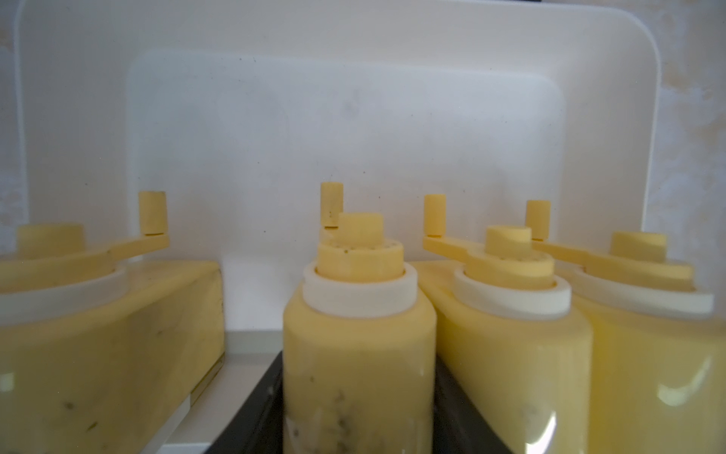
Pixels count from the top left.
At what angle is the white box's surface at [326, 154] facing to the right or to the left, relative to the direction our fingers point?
4° right

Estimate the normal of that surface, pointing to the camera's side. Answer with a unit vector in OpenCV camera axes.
x=0.07, y=0.08, z=-0.99

